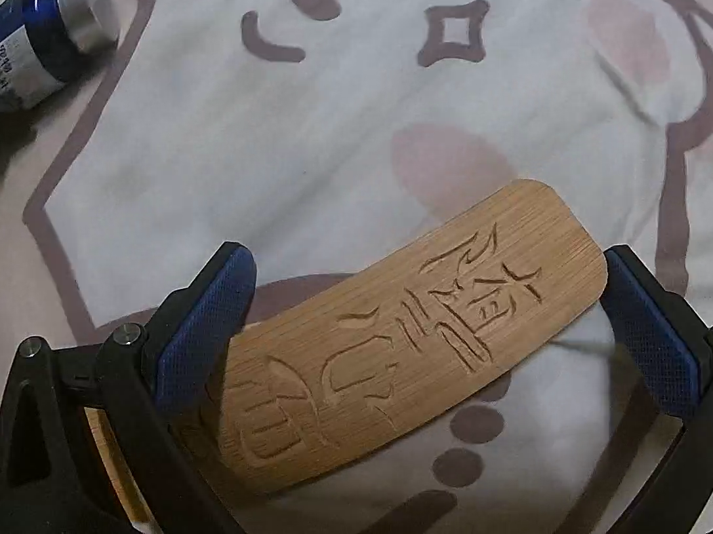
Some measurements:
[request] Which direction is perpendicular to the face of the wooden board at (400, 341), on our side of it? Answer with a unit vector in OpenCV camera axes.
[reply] [-0.11, -0.18, -0.98]
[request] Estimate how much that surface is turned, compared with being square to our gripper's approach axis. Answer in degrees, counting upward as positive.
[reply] 44
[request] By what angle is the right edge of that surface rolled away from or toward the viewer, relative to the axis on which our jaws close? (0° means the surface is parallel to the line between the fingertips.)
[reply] 3 deg away from the viewer.
